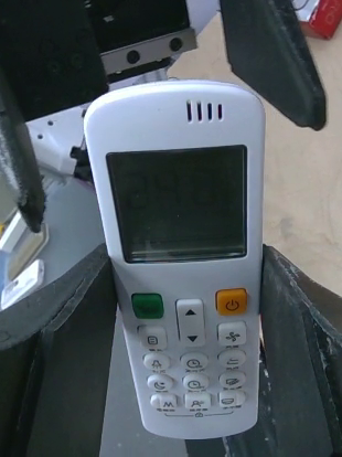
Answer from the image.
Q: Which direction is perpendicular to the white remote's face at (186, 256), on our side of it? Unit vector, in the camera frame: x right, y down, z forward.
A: (-0.06, 0.48, -0.88)
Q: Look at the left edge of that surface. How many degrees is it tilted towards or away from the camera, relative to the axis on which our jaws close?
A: 1 degree away
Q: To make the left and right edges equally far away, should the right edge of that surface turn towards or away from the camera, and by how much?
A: turn it 2 degrees away from the camera
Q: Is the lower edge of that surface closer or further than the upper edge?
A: further
